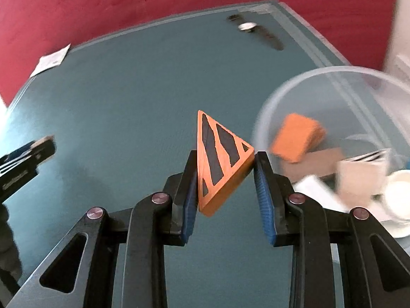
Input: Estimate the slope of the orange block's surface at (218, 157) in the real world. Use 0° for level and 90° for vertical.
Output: 5°
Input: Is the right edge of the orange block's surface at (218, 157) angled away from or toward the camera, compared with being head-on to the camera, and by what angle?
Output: 8° toward the camera
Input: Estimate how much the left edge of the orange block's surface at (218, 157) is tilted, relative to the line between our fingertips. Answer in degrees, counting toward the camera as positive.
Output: -5
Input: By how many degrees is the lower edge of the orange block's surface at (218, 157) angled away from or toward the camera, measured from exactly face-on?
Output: 36° toward the camera
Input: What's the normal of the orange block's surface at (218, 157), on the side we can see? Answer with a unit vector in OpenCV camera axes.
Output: x=-0.15, y=-0.60, z=-0.78
